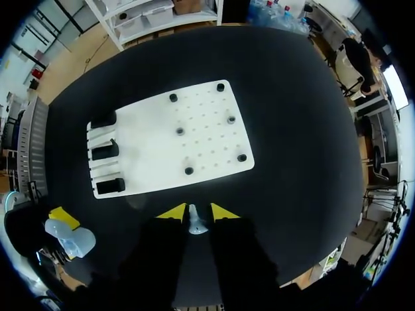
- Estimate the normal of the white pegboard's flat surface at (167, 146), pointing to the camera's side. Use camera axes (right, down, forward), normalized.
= x=0.02, y=-0.08, z=-1.00
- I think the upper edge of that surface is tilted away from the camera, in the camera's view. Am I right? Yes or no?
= Yes.
